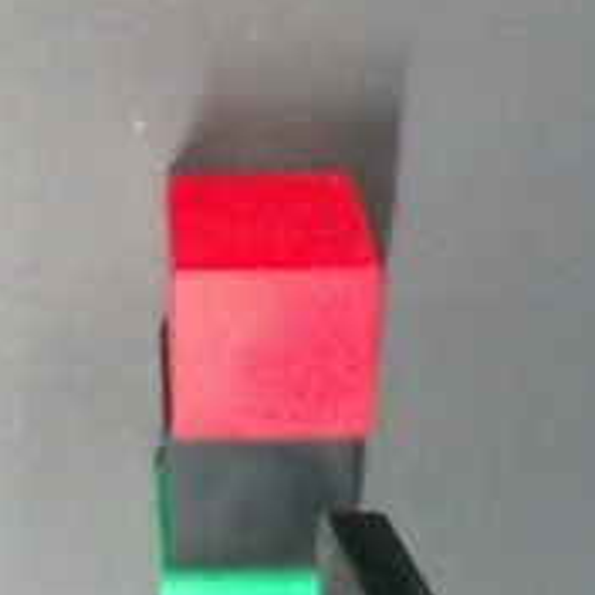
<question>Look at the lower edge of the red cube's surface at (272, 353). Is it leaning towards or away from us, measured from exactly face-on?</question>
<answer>Away from us.</answer>
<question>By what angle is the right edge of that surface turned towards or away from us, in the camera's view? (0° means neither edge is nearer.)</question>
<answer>Away from us by 6 degrees.</answer>
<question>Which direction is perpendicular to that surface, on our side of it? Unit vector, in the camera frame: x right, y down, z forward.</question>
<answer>[0.11, 0.45, -0.89]</answer>
